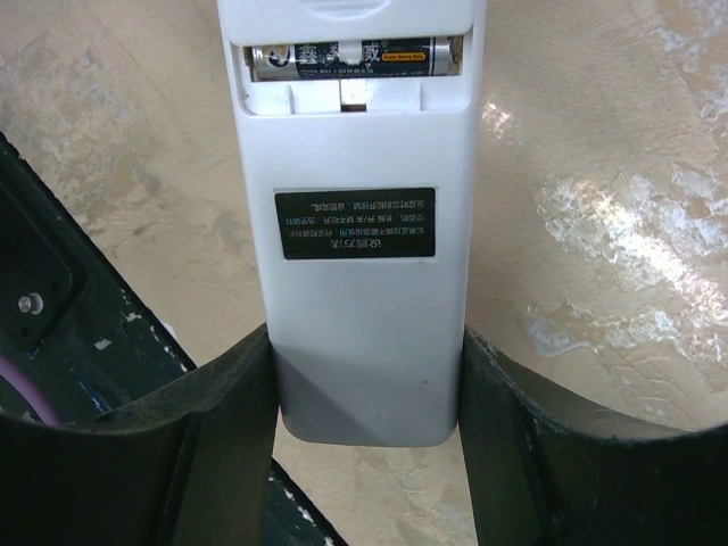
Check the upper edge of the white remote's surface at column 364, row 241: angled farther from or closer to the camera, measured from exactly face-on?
closer

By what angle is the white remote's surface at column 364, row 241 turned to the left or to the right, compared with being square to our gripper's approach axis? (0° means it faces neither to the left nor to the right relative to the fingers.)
left by 4 degrees

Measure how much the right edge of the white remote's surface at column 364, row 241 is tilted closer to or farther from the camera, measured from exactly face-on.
closer by 5 degrees

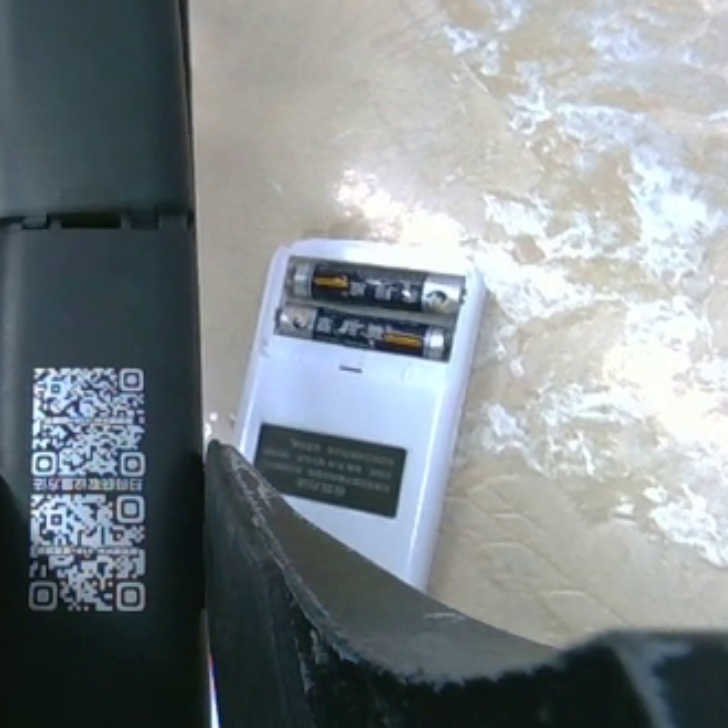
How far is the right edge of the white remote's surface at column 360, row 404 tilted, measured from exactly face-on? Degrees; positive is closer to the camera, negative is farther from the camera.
10

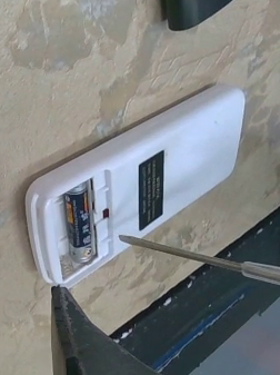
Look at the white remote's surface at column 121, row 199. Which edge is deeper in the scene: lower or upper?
lower

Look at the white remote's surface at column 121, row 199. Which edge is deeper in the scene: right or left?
right

